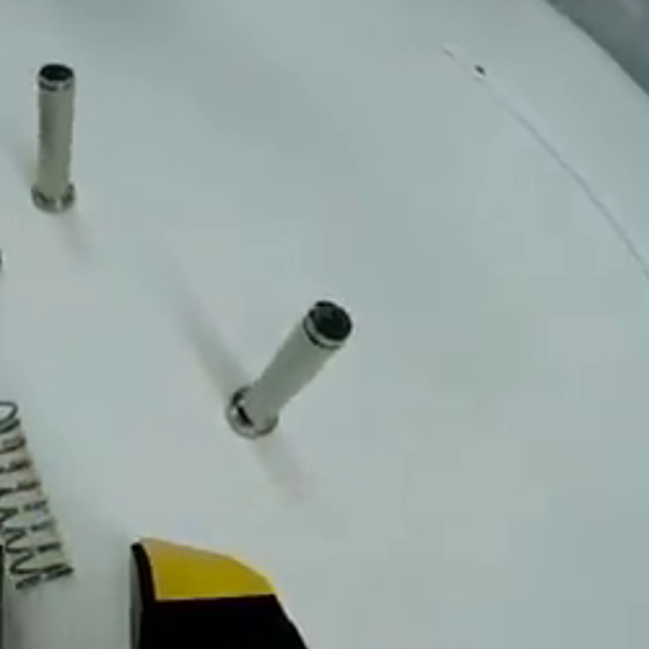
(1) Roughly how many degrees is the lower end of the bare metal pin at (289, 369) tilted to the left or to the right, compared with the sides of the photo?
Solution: left by 40 deg
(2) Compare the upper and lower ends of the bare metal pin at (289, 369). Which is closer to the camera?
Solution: upper
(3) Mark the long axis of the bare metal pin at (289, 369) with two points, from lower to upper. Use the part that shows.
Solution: (236, 431) and (340, 306)
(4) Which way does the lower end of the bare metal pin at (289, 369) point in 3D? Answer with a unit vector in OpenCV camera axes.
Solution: x=-0.42, y=0.52, z=0.74
